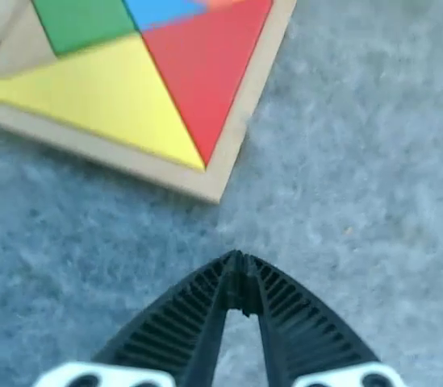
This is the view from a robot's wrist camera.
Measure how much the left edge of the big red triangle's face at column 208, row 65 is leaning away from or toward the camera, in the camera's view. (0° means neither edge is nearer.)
1° toward
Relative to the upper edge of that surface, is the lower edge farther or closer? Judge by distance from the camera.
closer
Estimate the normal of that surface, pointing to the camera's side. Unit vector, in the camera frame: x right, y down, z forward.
x=0.03, y=-0.22, z=-0.97
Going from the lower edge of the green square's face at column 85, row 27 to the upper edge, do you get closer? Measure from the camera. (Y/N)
N
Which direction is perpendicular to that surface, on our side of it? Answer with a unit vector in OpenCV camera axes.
x=0.01, y=-0.21, z=-0.98
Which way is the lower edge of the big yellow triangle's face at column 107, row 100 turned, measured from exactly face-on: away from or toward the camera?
toward
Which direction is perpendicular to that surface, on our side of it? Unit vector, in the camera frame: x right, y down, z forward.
x=0.00, y=-0.22, z=-0.98
